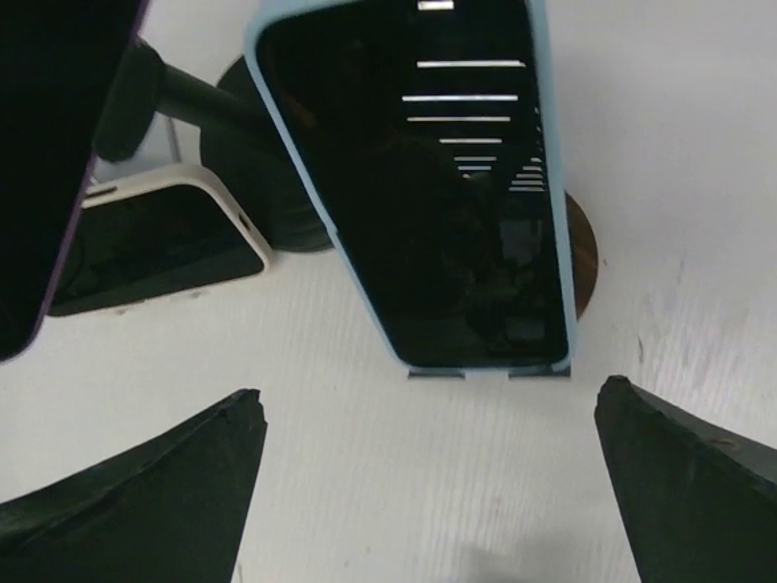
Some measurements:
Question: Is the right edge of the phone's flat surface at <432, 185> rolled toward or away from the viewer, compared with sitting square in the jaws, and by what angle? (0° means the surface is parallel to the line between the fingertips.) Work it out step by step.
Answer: Normal (right, down, forward): x=-0.17, y=0.73, z=-0.67
Line between the fingertips: x=1.00, y=-0.01, z=-0.09
Result: 7 degrees toward

